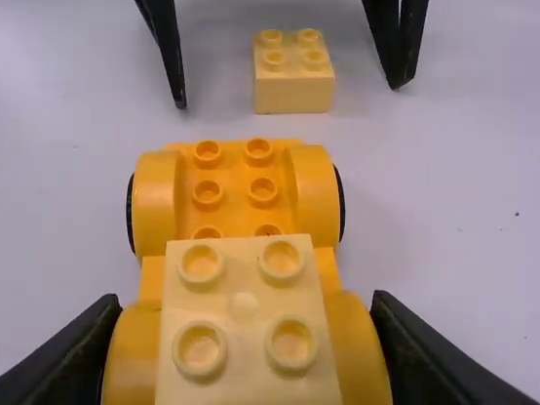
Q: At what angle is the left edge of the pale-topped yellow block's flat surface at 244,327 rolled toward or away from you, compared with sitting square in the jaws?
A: 0 degrees
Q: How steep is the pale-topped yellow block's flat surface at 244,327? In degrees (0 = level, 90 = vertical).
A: 1 degree
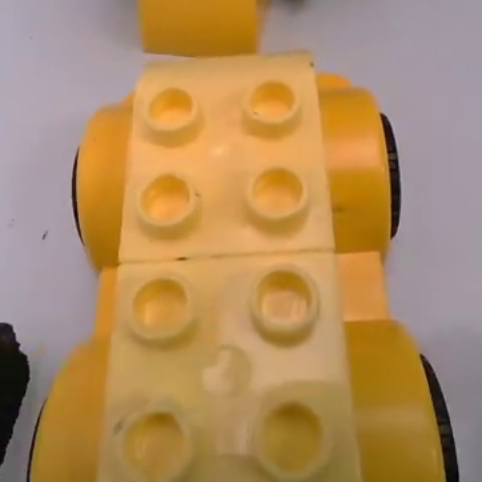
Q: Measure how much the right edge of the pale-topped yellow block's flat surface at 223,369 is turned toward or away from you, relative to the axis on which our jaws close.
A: Toward by 2 degrees
